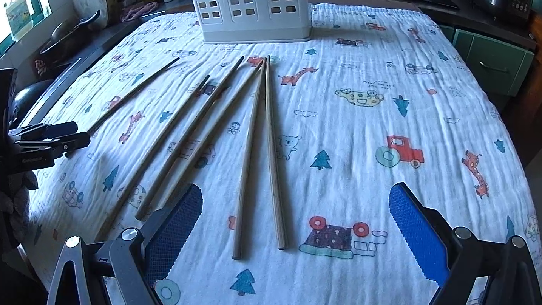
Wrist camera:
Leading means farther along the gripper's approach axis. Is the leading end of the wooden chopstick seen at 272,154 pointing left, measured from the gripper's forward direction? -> Yes
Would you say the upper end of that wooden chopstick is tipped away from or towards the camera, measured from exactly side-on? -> Away
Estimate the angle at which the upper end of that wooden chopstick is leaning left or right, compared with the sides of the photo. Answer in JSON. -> {"direction": "left", "degrees": 5}
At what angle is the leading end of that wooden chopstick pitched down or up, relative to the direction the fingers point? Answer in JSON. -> {"direction": "up", "degrees": 30}
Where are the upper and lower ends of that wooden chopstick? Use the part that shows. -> 266,58 and 282,249
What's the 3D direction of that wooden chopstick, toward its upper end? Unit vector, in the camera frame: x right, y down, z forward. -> x=-0.06, y=-0.80, z=0.60
